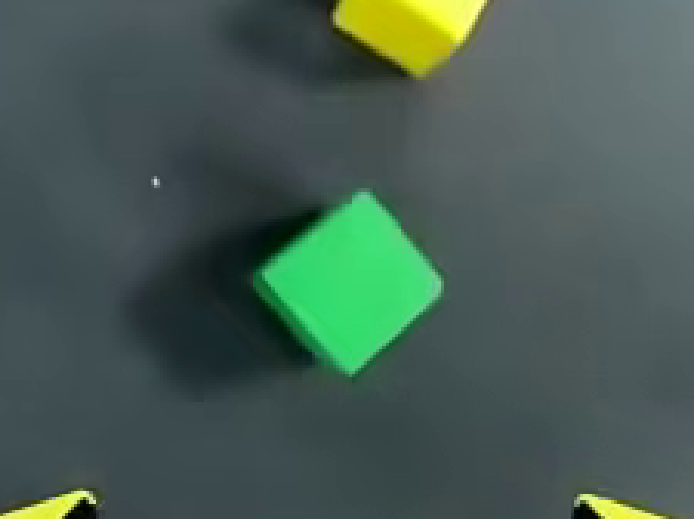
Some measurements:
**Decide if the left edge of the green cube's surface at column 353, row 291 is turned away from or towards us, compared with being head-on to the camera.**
towards

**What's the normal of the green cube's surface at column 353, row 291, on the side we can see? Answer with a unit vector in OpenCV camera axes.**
x=0.23, y=-0.10, z=-0.97

